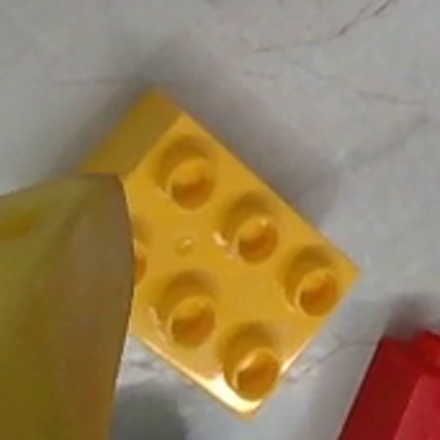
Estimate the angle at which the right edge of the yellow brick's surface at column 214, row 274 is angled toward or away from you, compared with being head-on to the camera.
21° away
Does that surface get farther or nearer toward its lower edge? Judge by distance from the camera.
farther
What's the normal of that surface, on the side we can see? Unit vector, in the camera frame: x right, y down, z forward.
(0.34, 0.31, -0.89)
